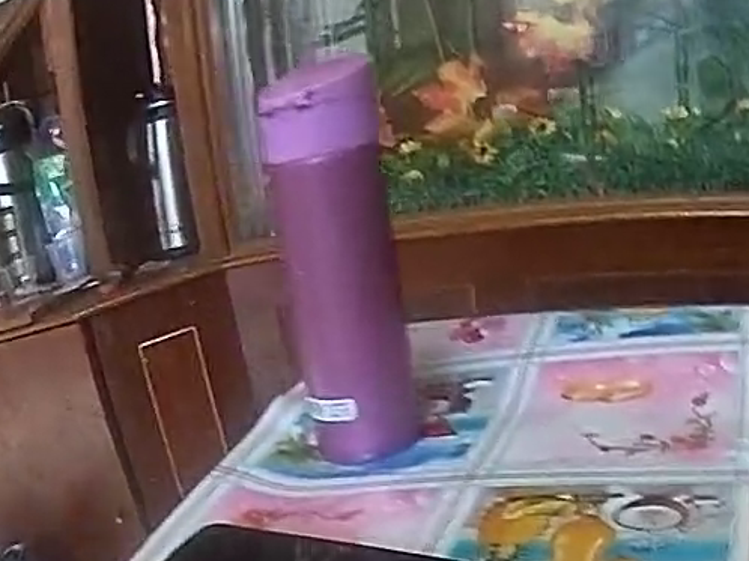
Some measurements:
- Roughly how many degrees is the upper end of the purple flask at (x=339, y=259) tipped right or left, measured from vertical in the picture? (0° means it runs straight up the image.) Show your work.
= Ends: upper (x=312, y=58); lower (x=375, y=460)
Result: 9° left
